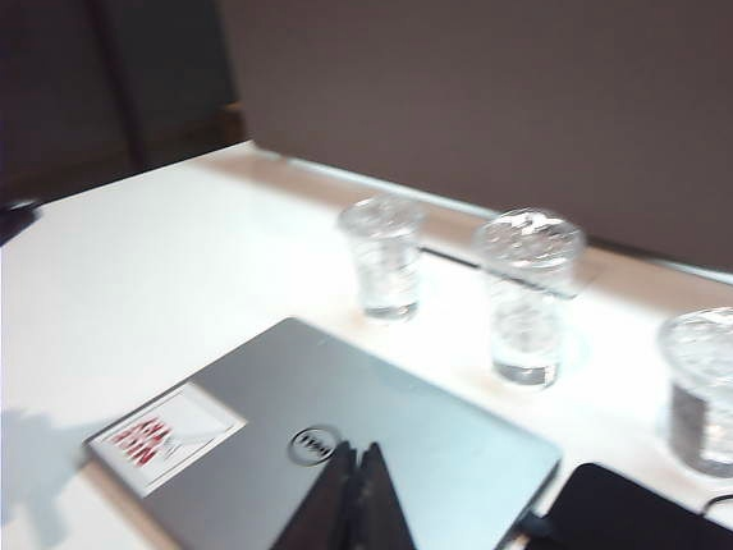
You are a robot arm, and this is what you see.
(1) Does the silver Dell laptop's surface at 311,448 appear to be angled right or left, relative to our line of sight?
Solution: Left
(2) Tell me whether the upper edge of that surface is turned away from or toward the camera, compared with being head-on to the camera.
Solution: Away
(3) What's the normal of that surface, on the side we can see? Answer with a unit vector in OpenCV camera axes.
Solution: (-0.09, -0.86, -0.49)
